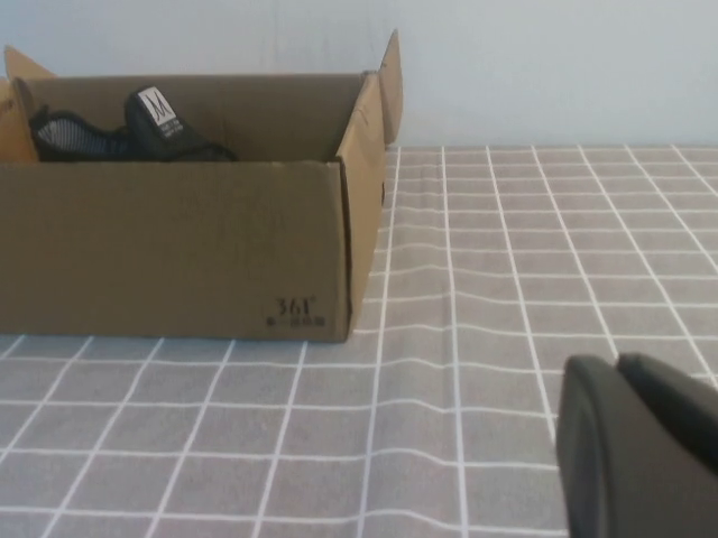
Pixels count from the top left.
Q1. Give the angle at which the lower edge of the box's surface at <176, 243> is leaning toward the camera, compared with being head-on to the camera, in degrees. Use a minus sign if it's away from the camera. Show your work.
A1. Normal (right, down, forward): [-0.07, 0.54, -0.84]
Result: -33

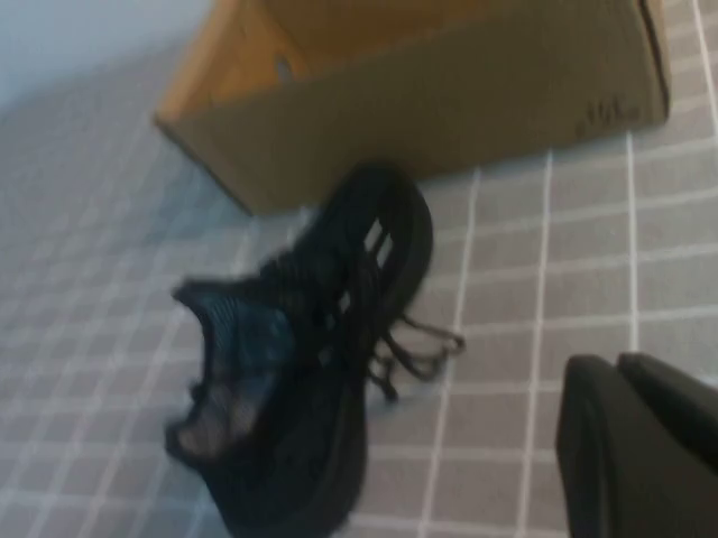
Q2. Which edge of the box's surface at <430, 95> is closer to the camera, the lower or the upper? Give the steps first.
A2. Normal (right, down, forward): [-0.14, 0.86, -0.49]
Result: The upper edge

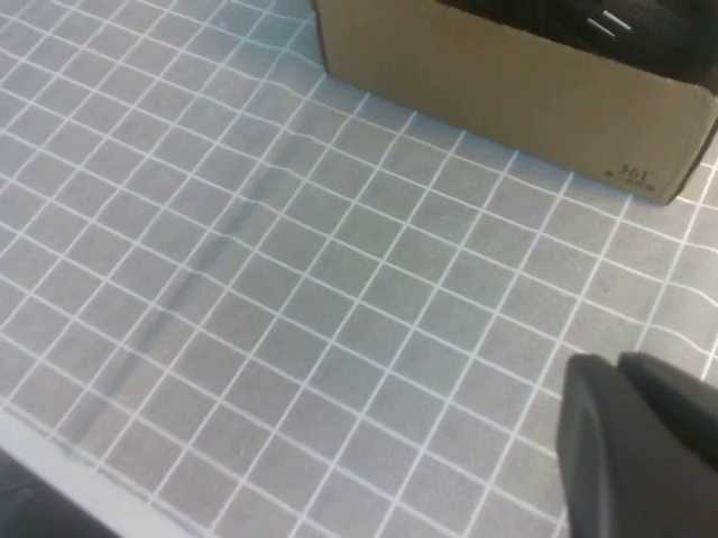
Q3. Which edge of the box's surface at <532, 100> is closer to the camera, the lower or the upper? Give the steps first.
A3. Normal (right, down, forward): [-0.49, 0.81, -0.31]
Result: The upper edge

